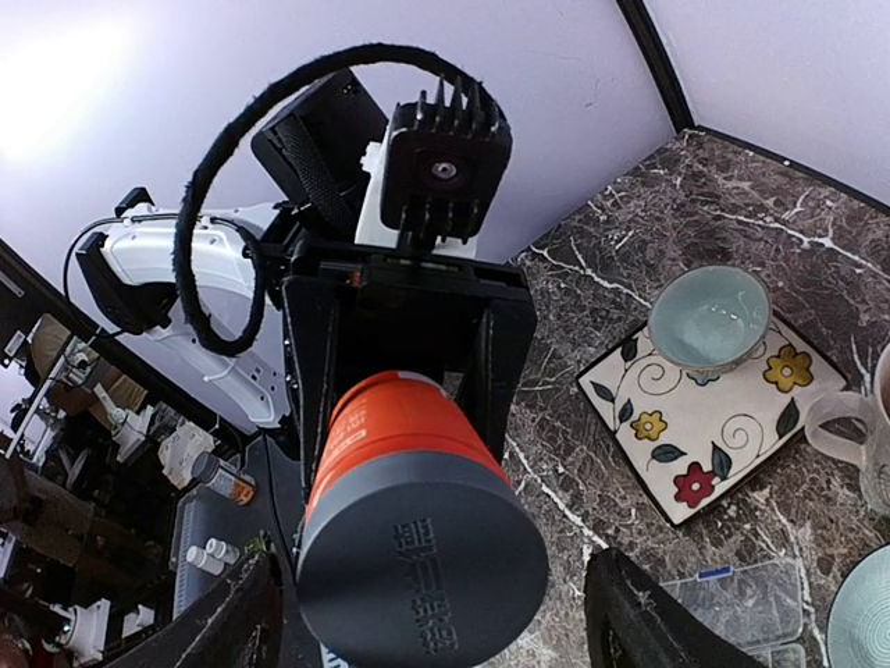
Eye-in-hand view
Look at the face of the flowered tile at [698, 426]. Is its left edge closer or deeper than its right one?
Deeper.
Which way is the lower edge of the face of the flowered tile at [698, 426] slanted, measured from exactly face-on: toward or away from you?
Toward me.
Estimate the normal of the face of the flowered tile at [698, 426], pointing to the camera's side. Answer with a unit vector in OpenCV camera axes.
[-0.53, -0.63, -0.57]
